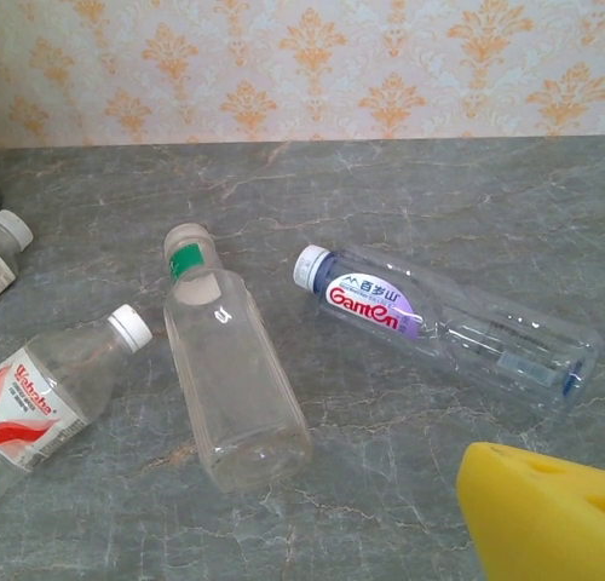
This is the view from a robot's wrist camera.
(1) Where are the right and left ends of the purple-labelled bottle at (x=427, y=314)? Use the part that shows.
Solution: (x=589, y=383) and (x=298, y=260)
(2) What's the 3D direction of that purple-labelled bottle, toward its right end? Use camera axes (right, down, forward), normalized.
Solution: x=0.85, y=0.39, z=-0.34
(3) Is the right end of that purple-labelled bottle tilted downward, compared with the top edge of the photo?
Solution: Yes
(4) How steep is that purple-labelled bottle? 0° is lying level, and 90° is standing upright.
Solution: 2°
